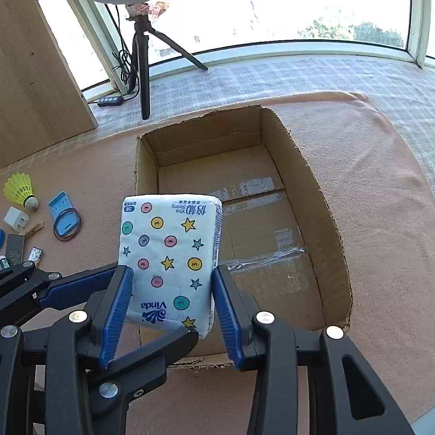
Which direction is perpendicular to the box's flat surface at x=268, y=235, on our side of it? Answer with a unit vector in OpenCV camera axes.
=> (-0.12, -0.48, -0.87)
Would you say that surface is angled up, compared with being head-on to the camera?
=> Yes.
